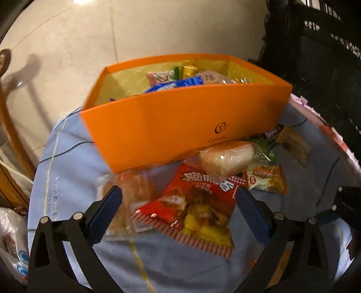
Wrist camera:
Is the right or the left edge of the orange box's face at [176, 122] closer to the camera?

the left edge

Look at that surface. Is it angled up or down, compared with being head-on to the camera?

down

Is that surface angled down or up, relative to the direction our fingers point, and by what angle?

down by 32°

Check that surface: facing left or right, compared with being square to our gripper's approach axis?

right

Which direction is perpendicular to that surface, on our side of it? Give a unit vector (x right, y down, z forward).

(0.34, 0.69, -0.64)

